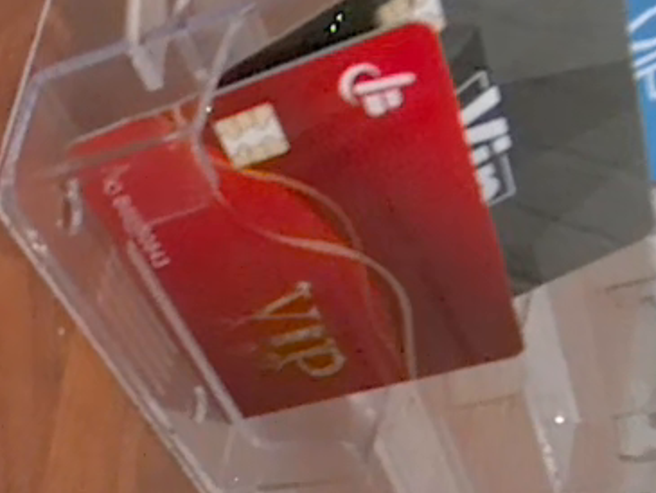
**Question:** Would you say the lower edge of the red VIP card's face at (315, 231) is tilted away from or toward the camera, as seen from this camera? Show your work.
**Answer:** Normal (right, down, forward): [0.27, 0.69, -0.67]
Result: away

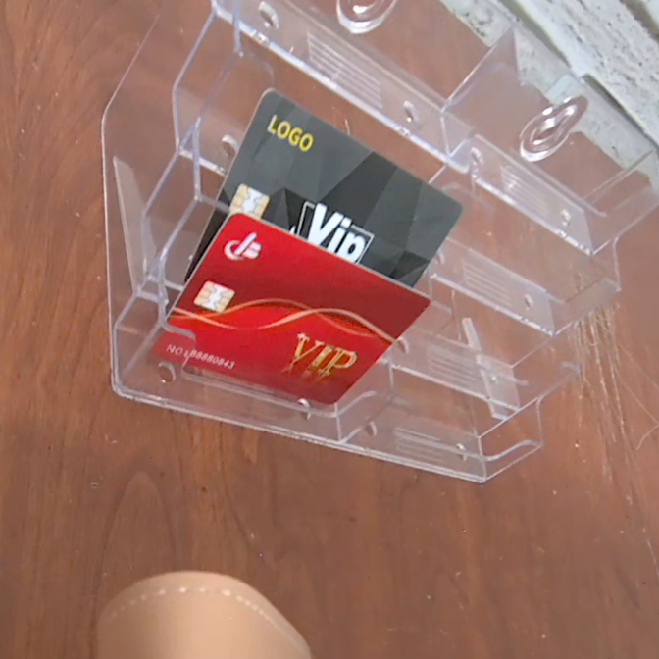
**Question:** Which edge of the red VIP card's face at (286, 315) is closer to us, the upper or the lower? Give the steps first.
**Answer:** Normal (right, down, forward): [0.32, 0.70, -0.64]
Result: upper

